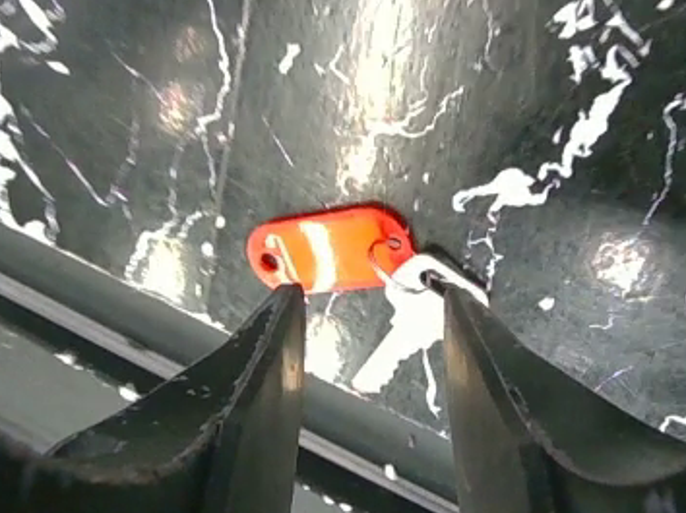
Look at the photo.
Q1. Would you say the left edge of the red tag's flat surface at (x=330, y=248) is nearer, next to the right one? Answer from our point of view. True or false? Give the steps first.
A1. Normal (right, down, forward): x=-0.45, y=0.41, z=-0.79
Result: false

